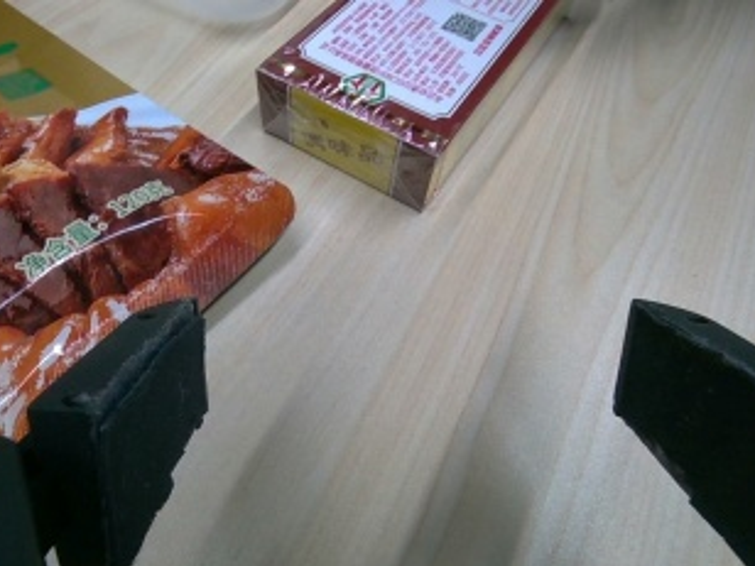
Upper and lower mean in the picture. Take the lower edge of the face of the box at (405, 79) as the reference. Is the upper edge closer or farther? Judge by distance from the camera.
farther
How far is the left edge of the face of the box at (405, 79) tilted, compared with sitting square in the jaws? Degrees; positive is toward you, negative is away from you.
3
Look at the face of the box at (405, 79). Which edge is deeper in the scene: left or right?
right
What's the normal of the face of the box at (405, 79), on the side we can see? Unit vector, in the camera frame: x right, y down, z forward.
x=0.08, y=-0.48, z=-0.88
